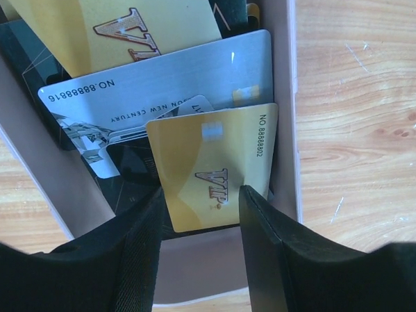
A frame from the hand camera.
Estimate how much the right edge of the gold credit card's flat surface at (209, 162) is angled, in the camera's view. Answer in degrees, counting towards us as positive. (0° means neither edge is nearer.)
-7
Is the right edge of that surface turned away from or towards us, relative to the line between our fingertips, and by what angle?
6 degrees away
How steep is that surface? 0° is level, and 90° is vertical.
8 degrees
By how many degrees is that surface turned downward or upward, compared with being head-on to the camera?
42 degrees down
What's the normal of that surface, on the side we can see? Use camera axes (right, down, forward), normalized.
x=0.09, y=0.65, z=-0.76
